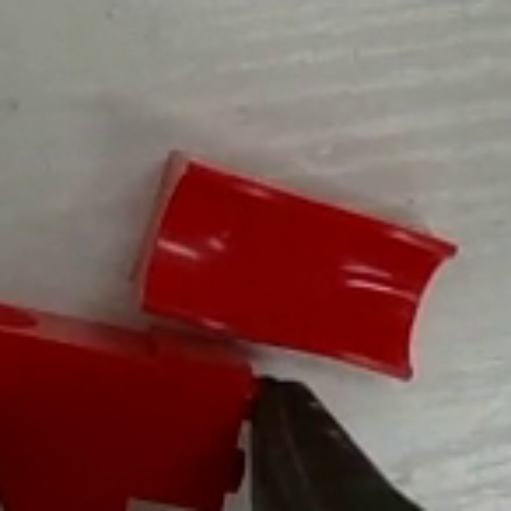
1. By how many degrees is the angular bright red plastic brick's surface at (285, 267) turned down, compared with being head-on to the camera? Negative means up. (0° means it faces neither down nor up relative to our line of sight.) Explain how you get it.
Normal (right, down, forward): [0.24, 0.17, -0.95]
Result: 11
